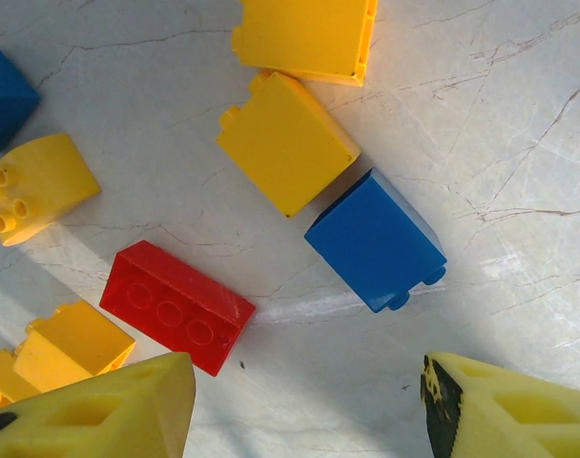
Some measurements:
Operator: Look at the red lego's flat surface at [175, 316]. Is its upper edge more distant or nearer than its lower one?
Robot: nearer
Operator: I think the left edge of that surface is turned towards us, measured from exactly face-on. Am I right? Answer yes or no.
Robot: no
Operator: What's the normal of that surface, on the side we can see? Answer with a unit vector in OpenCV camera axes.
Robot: (-0.25, 0.25, -0.94)
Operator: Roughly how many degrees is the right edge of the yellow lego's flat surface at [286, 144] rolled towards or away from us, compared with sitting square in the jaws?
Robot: towards by 12°
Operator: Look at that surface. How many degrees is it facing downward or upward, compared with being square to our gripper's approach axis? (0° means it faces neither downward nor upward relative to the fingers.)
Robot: up by 11°
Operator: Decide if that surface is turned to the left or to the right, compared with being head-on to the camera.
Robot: left
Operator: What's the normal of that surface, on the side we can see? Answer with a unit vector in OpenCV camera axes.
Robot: (-0.24, 0.26, -0.93)
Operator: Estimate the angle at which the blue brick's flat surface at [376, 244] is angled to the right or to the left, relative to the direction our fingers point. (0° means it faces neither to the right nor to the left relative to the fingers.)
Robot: left by 13°
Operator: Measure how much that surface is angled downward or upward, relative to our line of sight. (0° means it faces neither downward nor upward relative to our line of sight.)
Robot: down by 19°
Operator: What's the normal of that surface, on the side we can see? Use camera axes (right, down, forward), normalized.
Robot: (-0.25, 0.28, -0.93)
